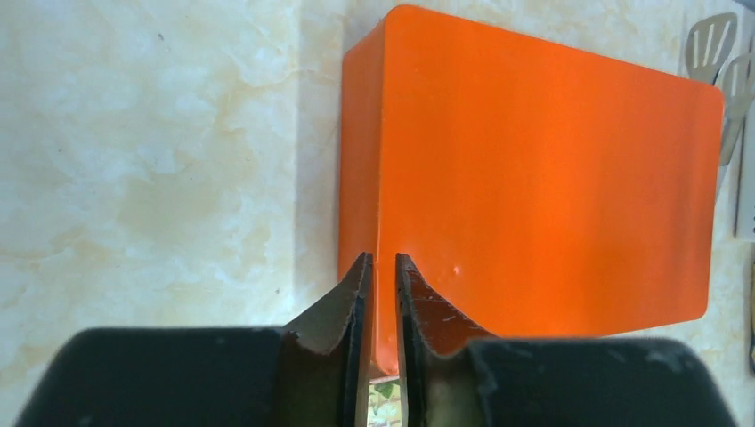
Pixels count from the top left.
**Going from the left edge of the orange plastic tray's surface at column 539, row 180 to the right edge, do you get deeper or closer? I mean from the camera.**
deeper

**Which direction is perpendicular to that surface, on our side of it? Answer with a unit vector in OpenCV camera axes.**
(0.40, 0.06, -0.91)

